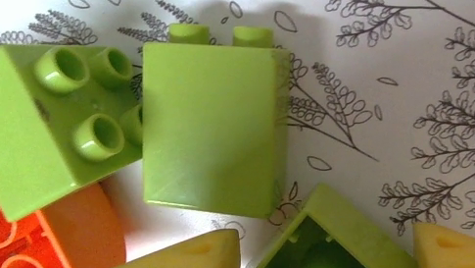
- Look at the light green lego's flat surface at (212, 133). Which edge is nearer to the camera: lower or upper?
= upper
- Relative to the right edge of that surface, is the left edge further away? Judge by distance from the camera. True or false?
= true
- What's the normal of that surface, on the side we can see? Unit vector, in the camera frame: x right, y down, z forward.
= x=-0.31, y=0.21, z=-0.93
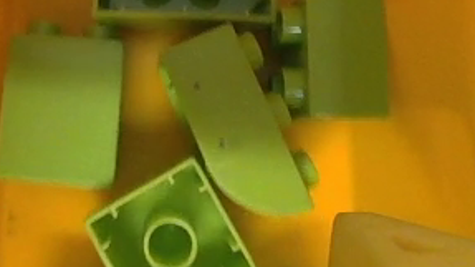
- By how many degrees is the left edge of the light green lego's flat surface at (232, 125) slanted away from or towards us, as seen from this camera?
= 5 degrees towards
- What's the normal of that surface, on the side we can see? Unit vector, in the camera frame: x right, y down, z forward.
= x=0.10, y=0.02, z=-0.99
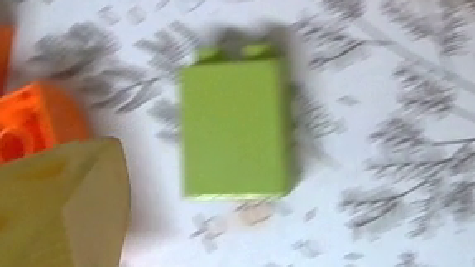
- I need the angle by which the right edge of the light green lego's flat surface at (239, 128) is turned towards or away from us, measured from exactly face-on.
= 16 degrees towards
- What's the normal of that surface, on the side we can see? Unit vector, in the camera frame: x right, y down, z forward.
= x=-0.27, y=0.16, z=-0.95
